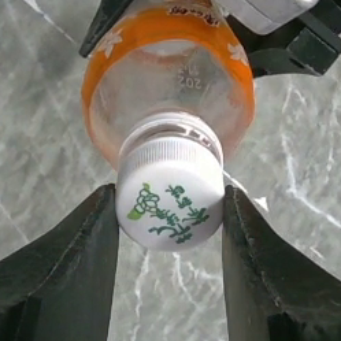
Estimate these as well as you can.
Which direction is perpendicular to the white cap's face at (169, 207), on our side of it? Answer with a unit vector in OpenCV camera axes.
(0.01, 0.49, -0.87)
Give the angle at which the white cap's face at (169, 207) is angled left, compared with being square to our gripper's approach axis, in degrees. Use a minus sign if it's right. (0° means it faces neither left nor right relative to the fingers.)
-3
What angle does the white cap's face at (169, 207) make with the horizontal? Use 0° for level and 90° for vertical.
28 deg
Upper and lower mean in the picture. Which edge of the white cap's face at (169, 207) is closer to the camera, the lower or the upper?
The upper edge
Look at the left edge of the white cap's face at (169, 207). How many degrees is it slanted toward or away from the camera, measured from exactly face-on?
1 deg toward the camera
